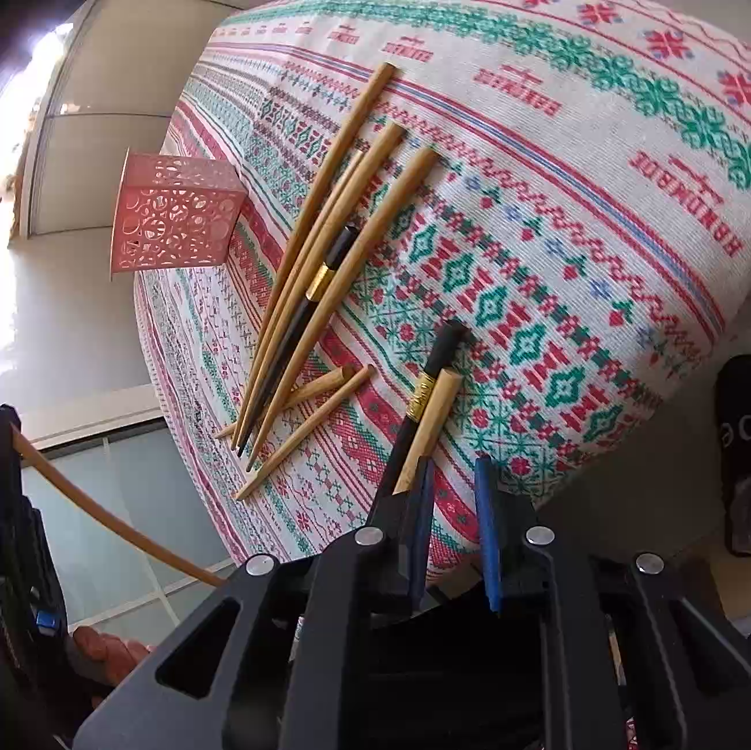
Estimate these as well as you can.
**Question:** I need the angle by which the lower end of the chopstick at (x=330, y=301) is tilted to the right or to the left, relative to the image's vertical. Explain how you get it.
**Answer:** Ends: lower (x=250, y=465); upper (x=433, y=150)
Result: 30 degrees to the left

